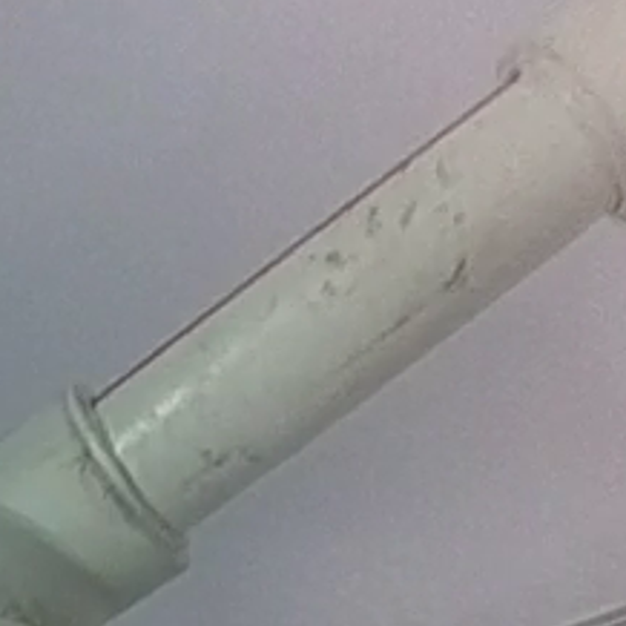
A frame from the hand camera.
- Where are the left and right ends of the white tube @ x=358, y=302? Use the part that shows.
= x=129, y=474 and x=586, y=127
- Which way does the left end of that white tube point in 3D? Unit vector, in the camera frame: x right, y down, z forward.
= [-0.80, 0.60, -0.06]
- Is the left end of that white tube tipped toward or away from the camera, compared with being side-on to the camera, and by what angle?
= toward by 6°
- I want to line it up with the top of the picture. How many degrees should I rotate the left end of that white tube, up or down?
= turn it up by 37°
